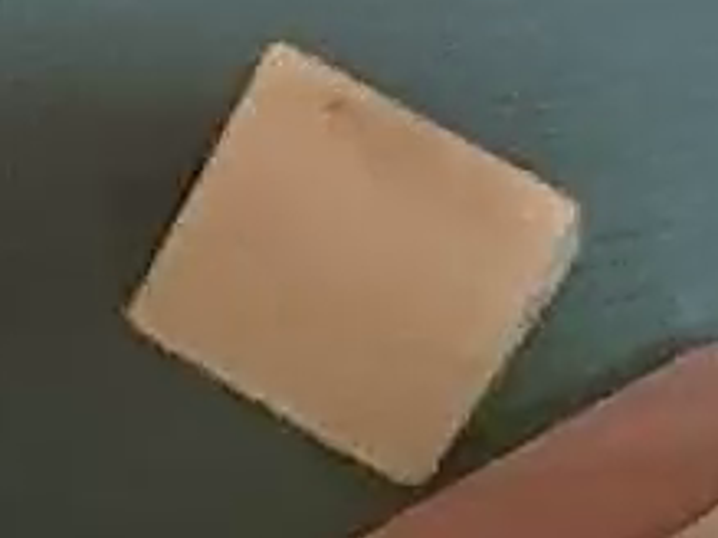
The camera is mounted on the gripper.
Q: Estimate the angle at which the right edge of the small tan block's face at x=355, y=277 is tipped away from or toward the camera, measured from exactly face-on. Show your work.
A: Normal (right, down, forward): [-0.13, -0.06, -0.99]
Result: 8 degrees toward the camera.
